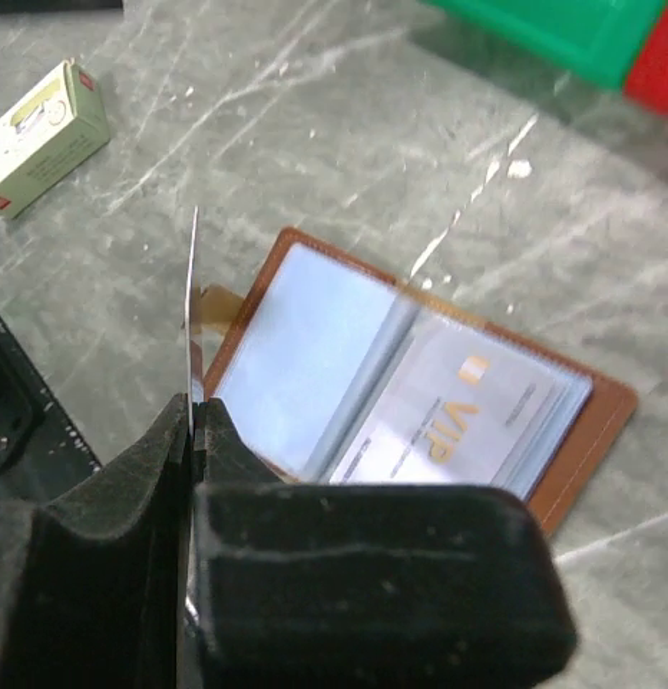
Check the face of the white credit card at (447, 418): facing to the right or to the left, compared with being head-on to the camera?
to the left
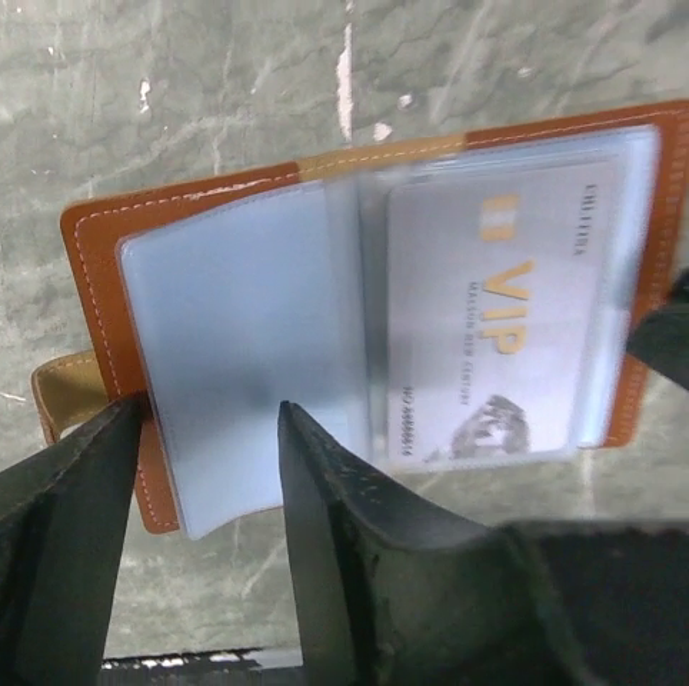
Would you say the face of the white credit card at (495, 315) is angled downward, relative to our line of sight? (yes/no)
yes
